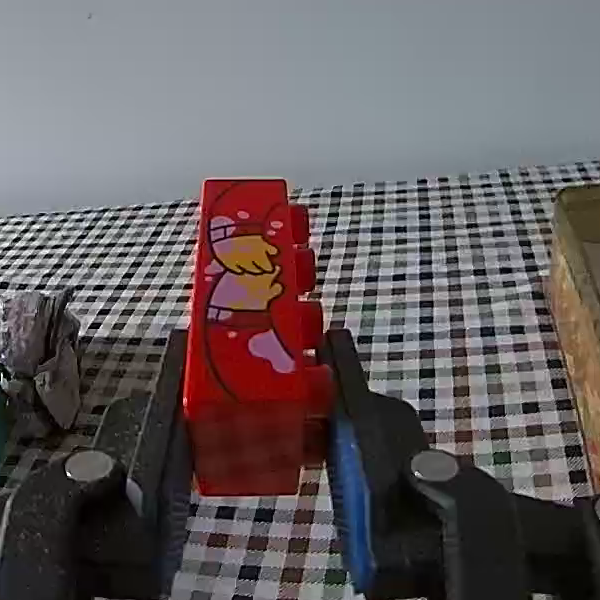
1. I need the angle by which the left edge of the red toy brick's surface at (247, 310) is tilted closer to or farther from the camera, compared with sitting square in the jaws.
Farther from the camera by 1°
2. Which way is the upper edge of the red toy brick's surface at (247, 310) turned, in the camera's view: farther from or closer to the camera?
Farther from the camera
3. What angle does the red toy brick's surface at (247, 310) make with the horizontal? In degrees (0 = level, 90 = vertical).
11°
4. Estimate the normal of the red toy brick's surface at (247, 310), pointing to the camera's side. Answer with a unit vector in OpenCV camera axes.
x=0.03, y=-0.73, z=-0.68
